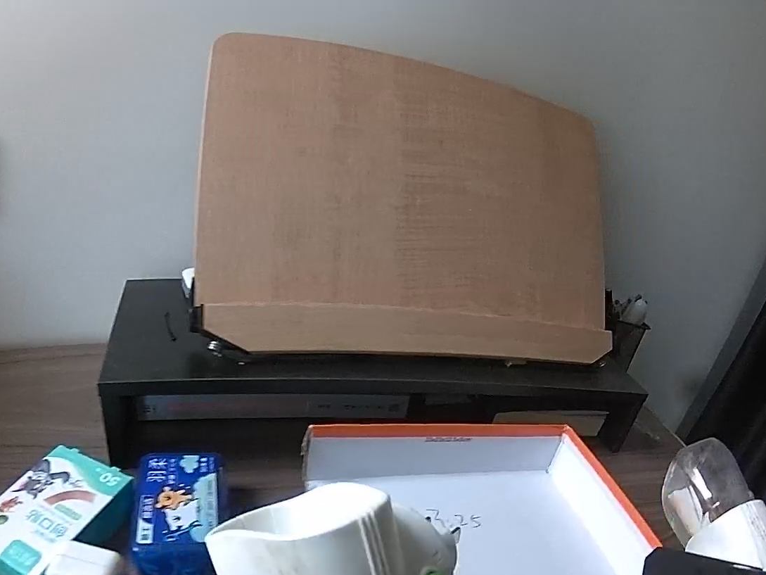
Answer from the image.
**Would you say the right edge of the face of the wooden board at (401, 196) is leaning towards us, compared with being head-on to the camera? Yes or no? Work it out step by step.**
Normal (right, down, forward): (0.38, -0.13, -0.91)
Result: No.

